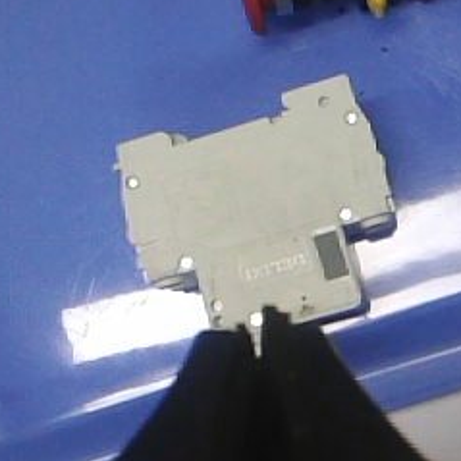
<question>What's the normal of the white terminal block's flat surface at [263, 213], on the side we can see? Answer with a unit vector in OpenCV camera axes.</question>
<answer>x=-0.17, y=-0.09, z=-0.98</answer>
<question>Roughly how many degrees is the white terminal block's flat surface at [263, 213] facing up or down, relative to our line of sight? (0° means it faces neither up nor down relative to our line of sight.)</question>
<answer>6° up</answer>
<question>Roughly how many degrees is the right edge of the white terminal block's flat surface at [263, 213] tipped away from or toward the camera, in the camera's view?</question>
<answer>8° toward the camera</answer>
